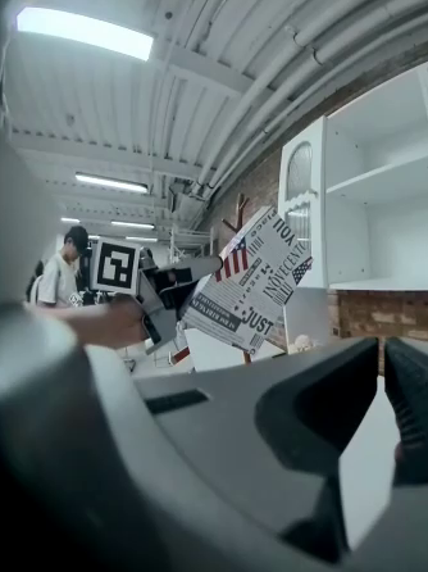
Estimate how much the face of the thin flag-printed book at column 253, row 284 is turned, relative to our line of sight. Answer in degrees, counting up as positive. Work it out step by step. Normal (right, down, forward): (0.22, 0.19, -0.96)
Result: -11
